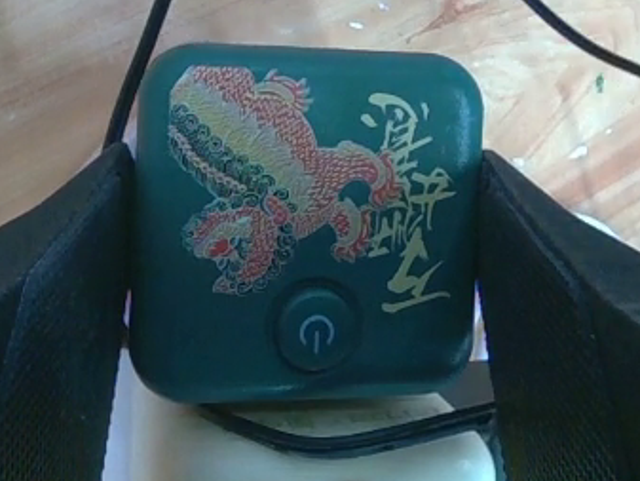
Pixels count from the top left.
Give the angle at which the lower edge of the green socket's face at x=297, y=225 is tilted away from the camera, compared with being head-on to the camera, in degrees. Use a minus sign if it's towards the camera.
14
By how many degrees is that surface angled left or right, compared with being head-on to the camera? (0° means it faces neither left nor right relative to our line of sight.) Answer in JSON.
{"direction": "right", "degrees": 10}
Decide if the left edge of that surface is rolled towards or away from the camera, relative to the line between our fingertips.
Towards.
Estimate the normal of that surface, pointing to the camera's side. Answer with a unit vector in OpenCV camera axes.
x=0.20, y=0.25, z=-0.95
